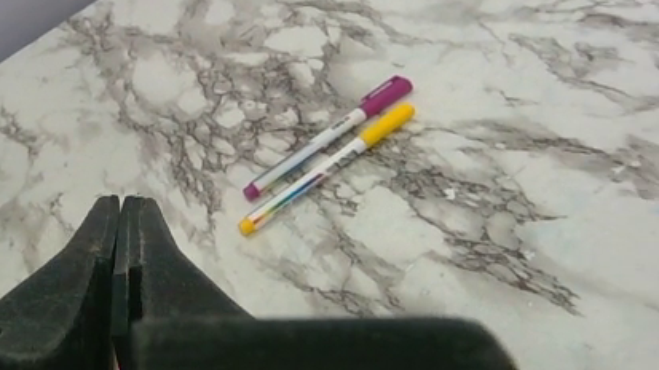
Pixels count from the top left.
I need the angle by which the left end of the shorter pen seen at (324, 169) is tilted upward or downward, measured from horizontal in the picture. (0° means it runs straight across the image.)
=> 35 degrees downward
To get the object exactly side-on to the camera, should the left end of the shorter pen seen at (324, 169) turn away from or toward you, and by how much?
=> turn it 21 degrees away from me
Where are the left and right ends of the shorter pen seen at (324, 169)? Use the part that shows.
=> (239, 229) and (413, 106)
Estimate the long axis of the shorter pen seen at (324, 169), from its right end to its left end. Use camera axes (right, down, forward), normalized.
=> x=-0.75, y=0.56, z=-0.34
